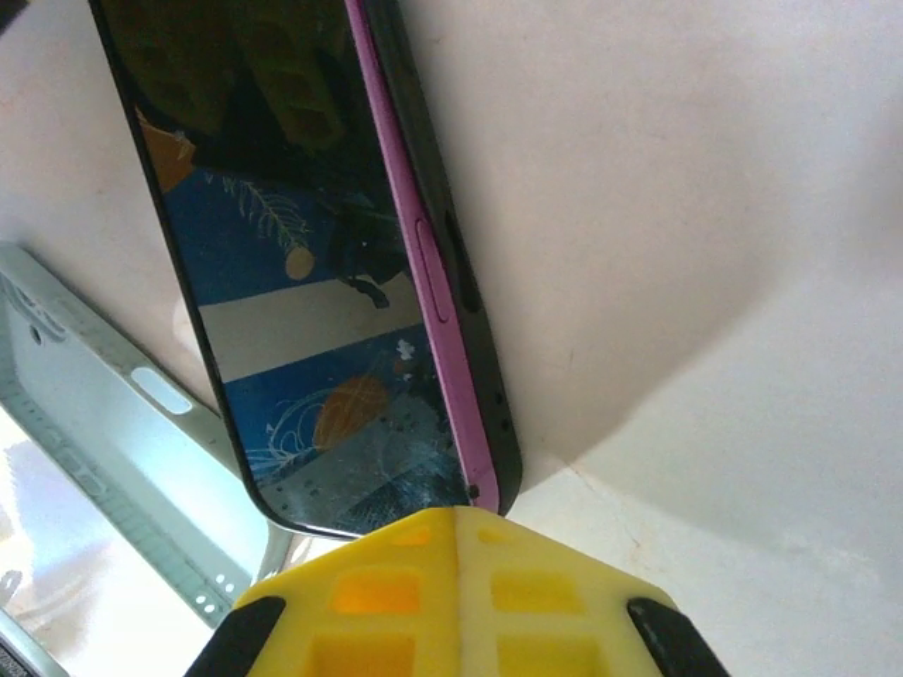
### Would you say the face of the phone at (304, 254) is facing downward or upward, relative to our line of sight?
downward

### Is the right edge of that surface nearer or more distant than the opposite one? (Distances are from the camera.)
nearer

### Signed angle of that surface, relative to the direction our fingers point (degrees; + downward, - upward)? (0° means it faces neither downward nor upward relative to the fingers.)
-9

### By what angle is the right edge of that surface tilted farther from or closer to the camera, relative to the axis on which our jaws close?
27° closer to the camera

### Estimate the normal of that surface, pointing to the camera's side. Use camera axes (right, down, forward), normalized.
x=-0.46, y=0.27, z=-0.84

